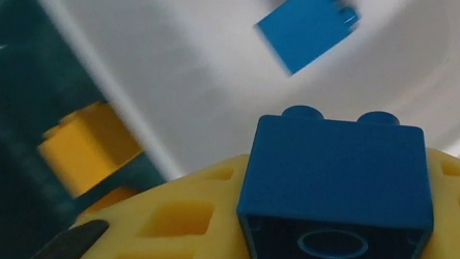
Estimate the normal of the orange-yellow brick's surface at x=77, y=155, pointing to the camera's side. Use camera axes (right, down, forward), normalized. [-0.39, 0.35, -0.85]
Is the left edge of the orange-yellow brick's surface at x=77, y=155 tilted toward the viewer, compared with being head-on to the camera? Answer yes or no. no
